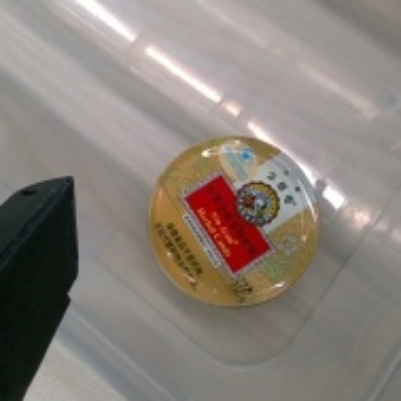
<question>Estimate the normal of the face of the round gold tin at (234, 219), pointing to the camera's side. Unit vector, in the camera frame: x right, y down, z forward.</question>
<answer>x=0.01, y=-0.14, z=-0.99</answer>
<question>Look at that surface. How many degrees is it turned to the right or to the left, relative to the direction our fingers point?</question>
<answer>0°</answer>
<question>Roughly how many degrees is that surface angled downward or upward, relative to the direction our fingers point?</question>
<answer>30° upward</answer>
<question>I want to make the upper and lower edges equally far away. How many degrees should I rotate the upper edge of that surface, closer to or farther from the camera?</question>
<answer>turn it 6° closer to the camera</answer>
